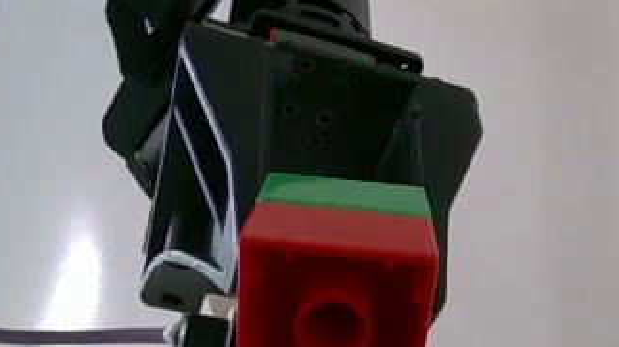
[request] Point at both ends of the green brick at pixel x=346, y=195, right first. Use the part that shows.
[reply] x=431, y=203 and x=260, y=186
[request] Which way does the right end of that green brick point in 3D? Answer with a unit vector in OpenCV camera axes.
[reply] [0.99, 0.09, -0.11]
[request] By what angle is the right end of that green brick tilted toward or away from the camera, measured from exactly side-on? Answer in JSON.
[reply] {"direction": "toward", "degrees": 3}
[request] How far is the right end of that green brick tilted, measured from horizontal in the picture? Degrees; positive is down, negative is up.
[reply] 6
